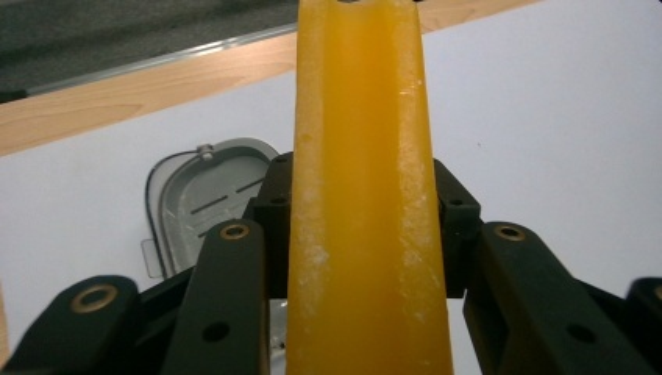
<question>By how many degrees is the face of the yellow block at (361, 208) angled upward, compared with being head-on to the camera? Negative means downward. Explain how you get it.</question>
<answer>Normal (right, down, forward): (-0.03, -0.28, -0.96)
Result: 13</answer>
